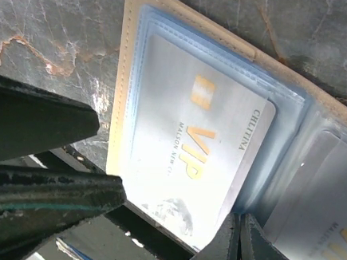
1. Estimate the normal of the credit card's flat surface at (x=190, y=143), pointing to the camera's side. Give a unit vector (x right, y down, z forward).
(-0.67, 0.31, -0.67)
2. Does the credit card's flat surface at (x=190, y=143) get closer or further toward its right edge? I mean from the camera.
closer
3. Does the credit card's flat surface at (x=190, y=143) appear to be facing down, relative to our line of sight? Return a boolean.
true
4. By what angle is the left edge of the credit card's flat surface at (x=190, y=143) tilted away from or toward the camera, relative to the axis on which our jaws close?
32 degrees away
